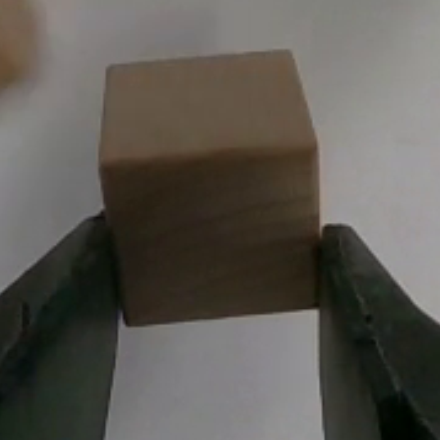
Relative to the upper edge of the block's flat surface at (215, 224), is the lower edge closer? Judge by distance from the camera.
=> no
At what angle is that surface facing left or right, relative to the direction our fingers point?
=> right by 6°
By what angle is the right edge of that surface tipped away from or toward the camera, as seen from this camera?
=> away by 3°
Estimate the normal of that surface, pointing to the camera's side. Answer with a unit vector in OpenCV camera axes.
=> (0.05, 0.54, -0.84)
